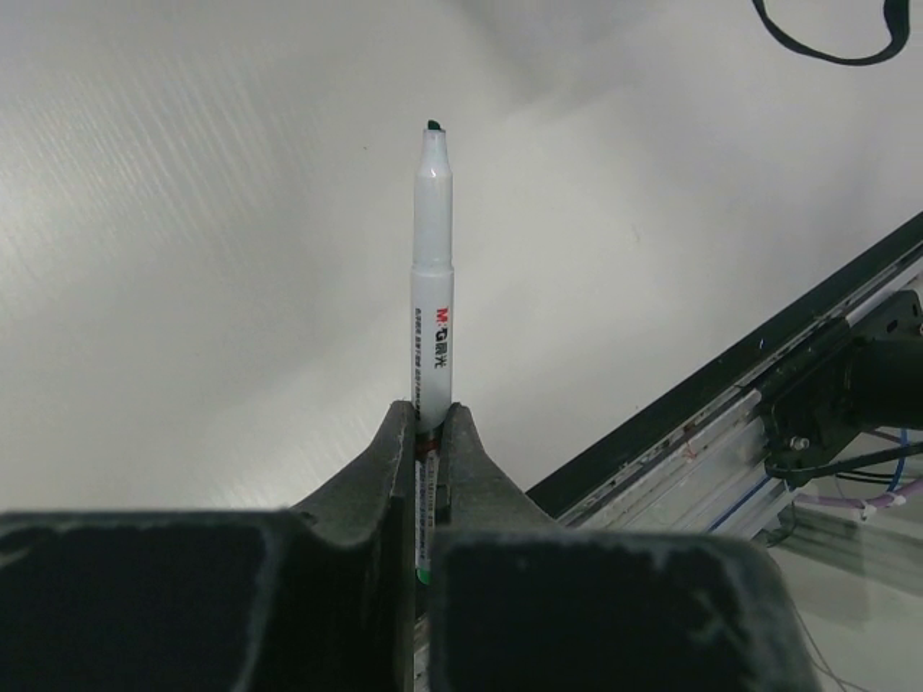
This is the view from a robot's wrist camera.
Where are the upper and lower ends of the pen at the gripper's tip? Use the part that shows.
x=435, y=121 and x=425, y=583

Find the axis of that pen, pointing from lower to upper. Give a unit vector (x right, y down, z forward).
(0.04, -0.94, -0.35)

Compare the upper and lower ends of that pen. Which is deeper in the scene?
Lower

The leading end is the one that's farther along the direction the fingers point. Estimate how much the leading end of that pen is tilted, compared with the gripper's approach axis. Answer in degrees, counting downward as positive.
-61

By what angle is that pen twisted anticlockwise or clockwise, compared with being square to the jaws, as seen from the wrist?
3° clockwise

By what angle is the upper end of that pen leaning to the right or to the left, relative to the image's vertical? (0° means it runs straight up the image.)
1° right

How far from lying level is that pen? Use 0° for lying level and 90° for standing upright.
19°

